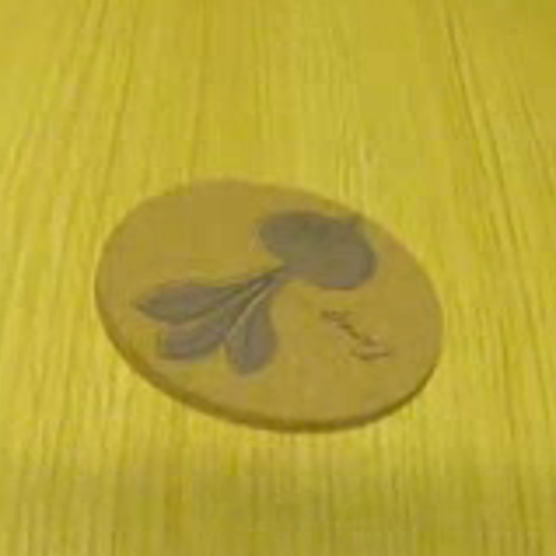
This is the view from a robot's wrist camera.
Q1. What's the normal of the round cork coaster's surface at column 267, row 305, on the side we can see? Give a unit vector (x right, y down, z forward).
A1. [0.27, -0.69, -0.67]

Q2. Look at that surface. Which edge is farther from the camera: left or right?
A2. the right edge

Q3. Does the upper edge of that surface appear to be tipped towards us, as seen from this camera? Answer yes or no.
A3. no

